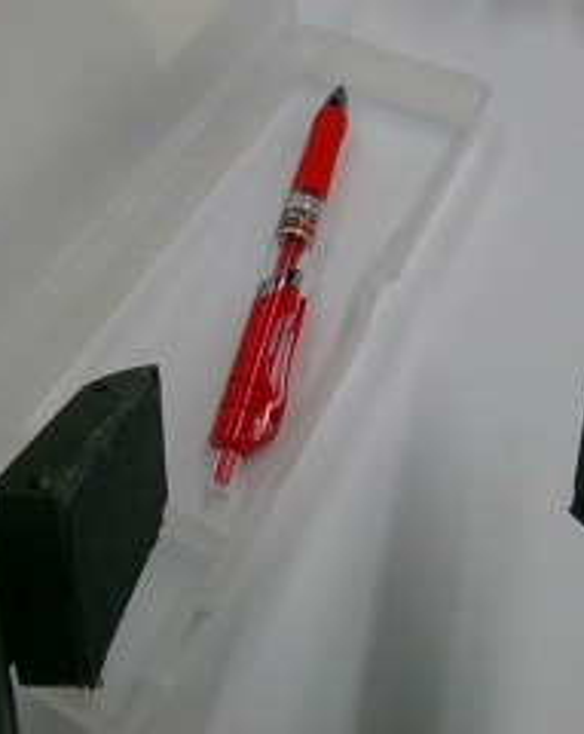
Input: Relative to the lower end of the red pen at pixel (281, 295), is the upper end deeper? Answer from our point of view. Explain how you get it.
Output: Ends: upper (340, 86); lower (226, 493)
Axis, lower to upper (right, down, forward): (0.21, -0.85, 0.48)
Result: Yes
